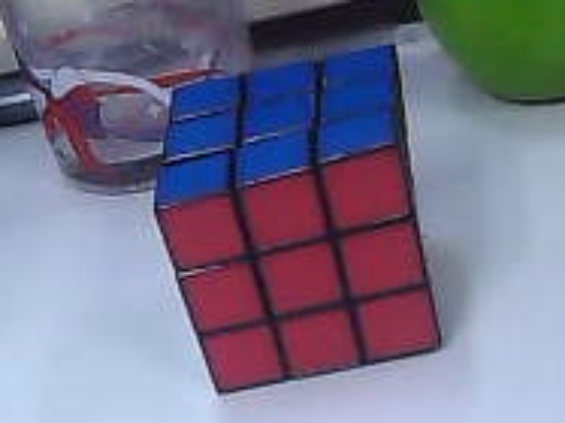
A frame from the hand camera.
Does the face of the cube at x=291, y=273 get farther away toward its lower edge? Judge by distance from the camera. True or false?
true
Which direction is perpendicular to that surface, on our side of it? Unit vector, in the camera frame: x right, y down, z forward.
x=0.05, y=0.48, z=-0.87
